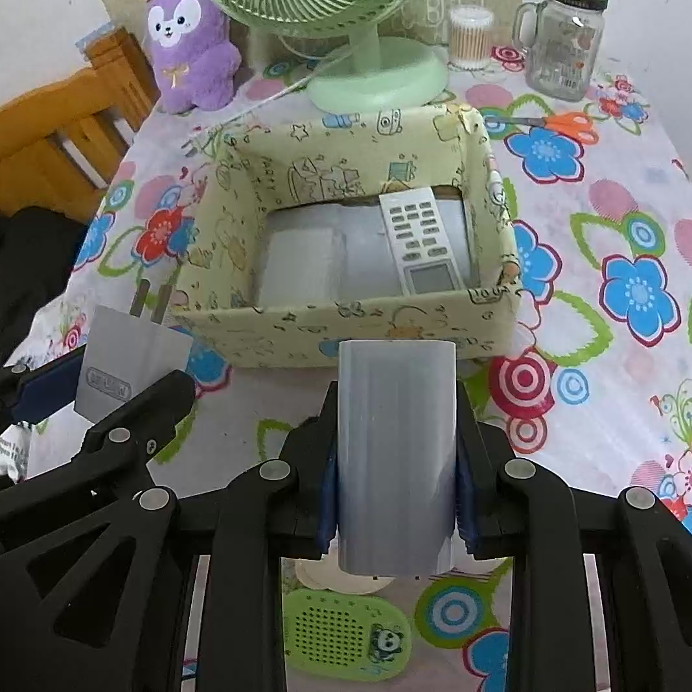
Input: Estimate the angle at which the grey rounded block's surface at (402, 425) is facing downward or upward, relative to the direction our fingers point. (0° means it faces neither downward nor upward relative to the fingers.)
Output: 31 degrees upward.
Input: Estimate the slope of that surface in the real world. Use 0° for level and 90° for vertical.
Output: 18 degrees.
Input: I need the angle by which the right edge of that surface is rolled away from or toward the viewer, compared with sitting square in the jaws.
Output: 10 degrees away from the viewer.
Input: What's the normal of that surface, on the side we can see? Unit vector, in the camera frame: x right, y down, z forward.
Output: x=0.05, y=-0.15, z=-0.99
